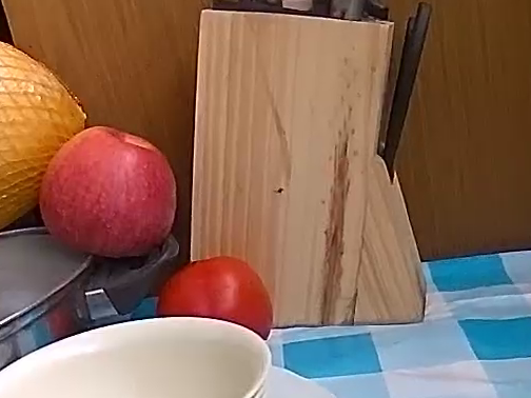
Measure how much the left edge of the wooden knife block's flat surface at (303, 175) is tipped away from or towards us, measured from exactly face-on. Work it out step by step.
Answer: Normal (right, down, forward): x=-0.20, y=0.25, z=-0.95
Result: 9° away from us.
